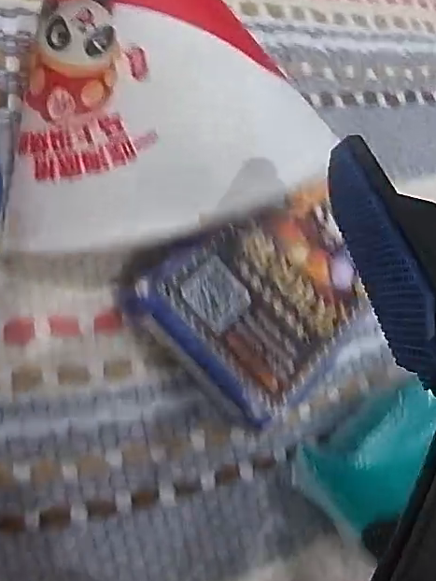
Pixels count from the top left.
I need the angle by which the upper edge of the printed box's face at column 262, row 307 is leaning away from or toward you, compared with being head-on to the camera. Away by 8°.
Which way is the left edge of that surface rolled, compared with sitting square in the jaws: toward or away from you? Toward.
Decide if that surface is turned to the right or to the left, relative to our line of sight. Right.
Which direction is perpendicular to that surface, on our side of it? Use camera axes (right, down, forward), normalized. [0.44, -0.14, -0.89]
